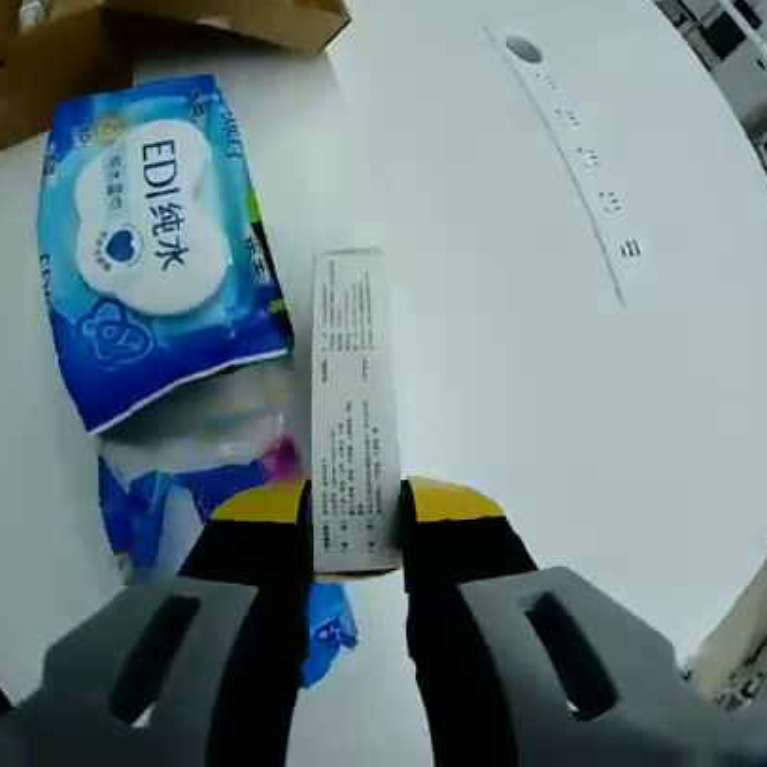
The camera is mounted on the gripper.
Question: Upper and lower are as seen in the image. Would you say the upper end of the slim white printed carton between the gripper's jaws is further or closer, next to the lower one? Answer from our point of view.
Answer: further

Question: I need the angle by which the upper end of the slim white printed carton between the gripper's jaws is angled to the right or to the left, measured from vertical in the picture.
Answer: 0 degrees

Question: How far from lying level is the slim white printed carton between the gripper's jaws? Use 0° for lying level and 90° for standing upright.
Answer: 23 degrees

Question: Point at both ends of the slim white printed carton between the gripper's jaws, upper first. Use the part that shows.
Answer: <354, 250> and <356, 579>

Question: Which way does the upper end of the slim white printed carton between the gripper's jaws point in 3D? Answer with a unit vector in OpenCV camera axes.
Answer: x=-0.04, y=-0.90, z=0.43

